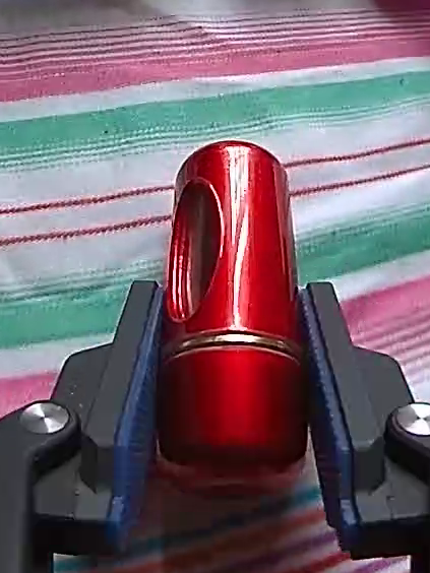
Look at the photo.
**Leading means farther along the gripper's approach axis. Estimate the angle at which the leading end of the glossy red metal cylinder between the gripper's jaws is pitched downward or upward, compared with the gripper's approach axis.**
Upward by 35°.

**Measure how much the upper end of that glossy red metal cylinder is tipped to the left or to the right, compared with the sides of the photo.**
To the right by 1°.

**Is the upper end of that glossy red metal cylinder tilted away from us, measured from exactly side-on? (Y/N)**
Y

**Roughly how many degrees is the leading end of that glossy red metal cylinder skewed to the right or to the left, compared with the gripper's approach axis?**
To the right by 1°.

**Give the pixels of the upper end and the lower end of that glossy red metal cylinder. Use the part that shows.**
(237, 141) and (233, 478)

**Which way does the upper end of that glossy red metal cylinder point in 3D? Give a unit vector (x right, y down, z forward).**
(0.03, -0.90, 0.44)

